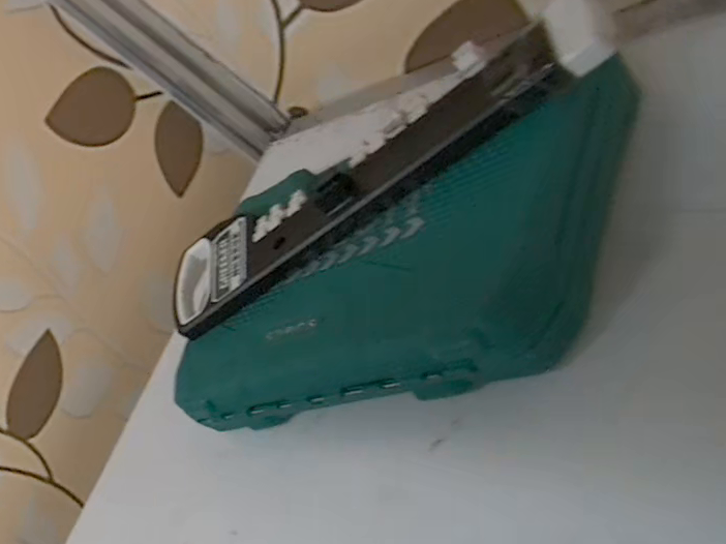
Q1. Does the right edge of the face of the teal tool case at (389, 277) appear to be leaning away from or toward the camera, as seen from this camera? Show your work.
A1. Normal (right, down, forward): (-0.62, -0.51, -0.59)
Result: Toward

